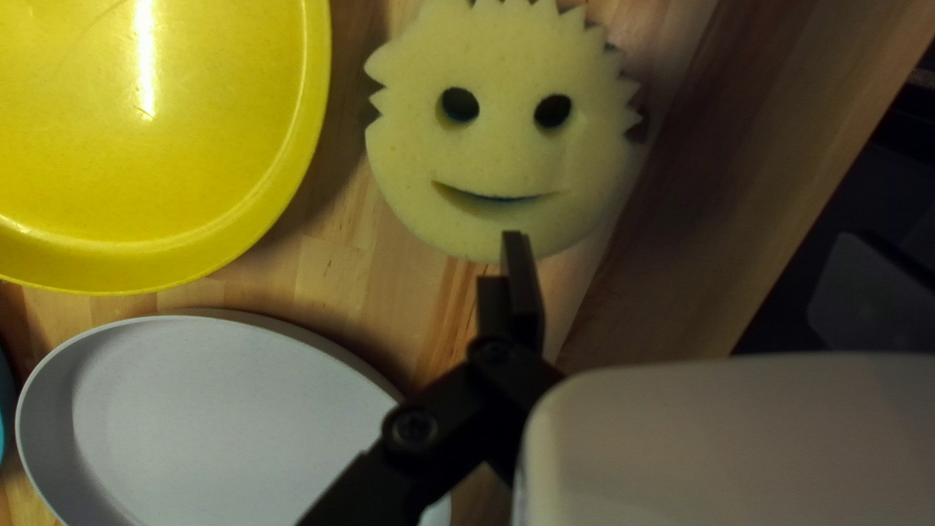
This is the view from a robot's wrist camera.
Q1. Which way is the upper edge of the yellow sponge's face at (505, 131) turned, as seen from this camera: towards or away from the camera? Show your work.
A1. Normal (right, down, forward): [-0.05, 0.40, -0.91]
Result: Towards

